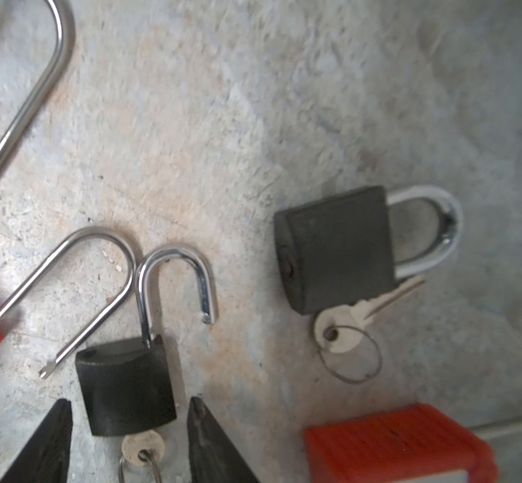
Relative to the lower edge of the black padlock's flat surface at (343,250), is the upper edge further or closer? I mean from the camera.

closer

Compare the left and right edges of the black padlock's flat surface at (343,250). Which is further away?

right

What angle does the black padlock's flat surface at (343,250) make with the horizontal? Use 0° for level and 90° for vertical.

1 degree

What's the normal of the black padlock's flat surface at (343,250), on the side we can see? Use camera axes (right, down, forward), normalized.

[0.39, 0.16, -0.91]

